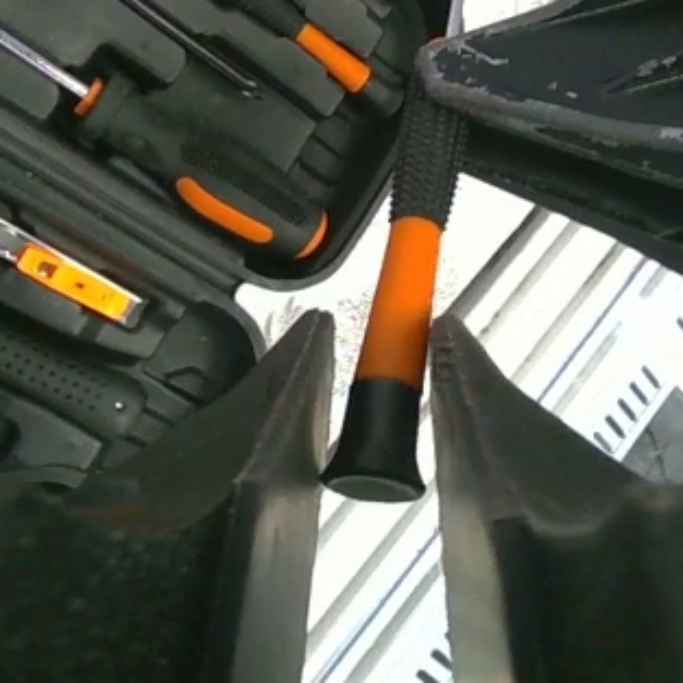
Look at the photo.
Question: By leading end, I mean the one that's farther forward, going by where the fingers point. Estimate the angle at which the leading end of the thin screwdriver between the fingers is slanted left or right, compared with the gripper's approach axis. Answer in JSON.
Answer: {"direction": "right", "degrees": 8}

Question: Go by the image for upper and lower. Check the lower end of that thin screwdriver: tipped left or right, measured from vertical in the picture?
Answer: Left.

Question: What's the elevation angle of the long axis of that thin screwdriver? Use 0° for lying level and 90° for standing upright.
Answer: 29°.

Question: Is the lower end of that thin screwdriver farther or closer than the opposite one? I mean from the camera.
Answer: Closer.

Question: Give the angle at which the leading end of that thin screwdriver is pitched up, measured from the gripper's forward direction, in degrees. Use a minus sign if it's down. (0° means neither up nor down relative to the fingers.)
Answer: 8

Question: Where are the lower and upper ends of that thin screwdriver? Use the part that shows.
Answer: x=371, y=502 and x=438, y=83

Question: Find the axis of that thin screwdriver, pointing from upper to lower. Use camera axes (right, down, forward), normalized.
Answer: x=-0.18, y=0.90, z=-0.39

